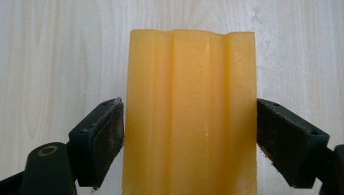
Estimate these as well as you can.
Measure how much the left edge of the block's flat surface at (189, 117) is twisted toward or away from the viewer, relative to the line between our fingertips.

0 deg

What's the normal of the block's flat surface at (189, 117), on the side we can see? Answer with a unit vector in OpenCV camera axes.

x=0.00, y=-0.10, z=-1.00

